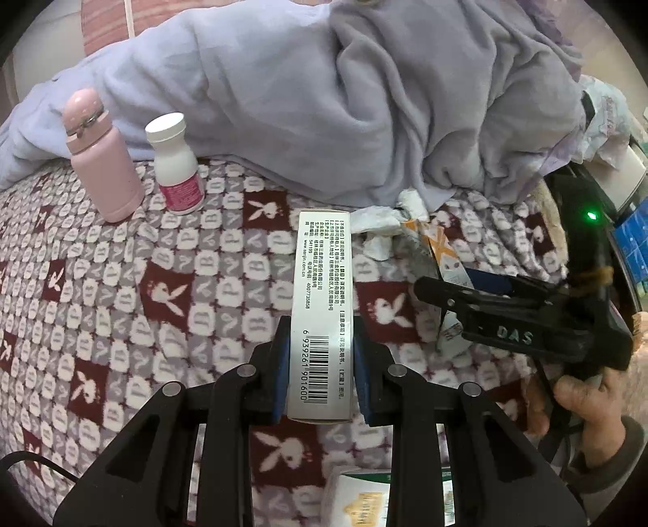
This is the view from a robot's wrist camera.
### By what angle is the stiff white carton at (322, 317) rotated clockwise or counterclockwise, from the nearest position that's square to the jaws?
2 degrees clockwise.

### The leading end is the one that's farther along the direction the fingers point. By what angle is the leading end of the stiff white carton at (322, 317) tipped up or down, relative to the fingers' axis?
53 degrees up.

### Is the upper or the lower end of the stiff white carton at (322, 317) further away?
Upper.

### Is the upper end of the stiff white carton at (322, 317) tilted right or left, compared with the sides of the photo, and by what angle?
2 degrees right.

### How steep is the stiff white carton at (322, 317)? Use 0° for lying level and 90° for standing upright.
11 degrees.

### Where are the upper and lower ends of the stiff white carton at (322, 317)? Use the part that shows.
(325, 209) and (319, 423)

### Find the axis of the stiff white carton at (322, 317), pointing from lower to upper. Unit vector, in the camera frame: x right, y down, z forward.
x=0.02, y=-0.92, z=0.38

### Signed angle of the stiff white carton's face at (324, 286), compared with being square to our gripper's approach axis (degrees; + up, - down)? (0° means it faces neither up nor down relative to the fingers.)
39

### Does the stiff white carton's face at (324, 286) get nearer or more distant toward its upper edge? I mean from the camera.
More distant.

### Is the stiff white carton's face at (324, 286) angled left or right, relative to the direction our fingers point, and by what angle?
1 degree right.

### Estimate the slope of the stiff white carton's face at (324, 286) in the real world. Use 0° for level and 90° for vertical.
11 degrees.

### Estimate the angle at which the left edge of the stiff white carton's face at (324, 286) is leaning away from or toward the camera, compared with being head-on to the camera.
2 degrees toward.

